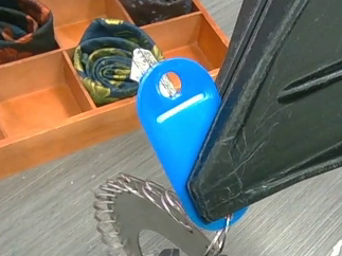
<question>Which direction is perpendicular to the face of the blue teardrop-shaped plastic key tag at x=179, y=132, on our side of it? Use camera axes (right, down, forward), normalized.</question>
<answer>[0.31, 0.10, -0.94]</answer>
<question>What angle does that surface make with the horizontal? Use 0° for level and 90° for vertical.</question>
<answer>44°</answer>
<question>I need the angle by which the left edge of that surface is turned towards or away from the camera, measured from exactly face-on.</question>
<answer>20° towards the camera</answer>
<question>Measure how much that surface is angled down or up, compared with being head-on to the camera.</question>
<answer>7° down</answer>
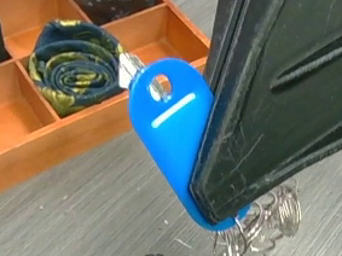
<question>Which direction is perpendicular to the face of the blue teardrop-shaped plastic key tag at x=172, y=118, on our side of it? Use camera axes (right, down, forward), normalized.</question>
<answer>[0.41, 0.04, -0.91]</answer>
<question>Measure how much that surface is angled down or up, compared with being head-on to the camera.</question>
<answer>2° down</answer>
